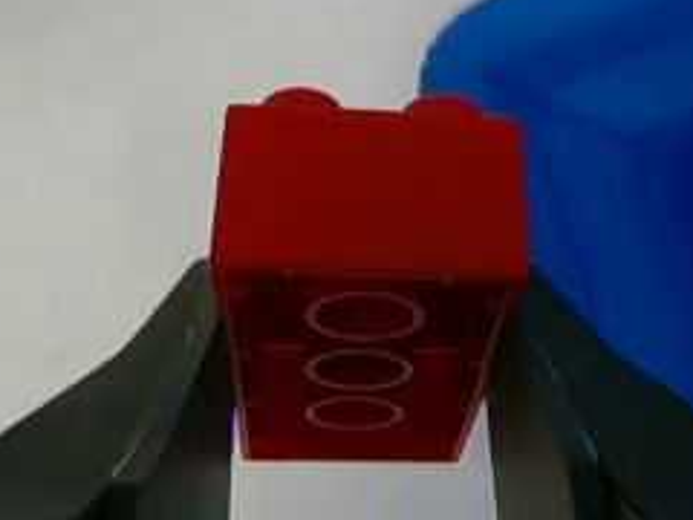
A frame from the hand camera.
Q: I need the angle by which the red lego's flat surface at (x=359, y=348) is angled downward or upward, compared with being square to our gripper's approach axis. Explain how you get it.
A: Normal (right, down, forward): (-0.02, 0.89, -0.45)
Fingers: (0.01, -0.83, 0.56)
Result: Down by 7 deg.
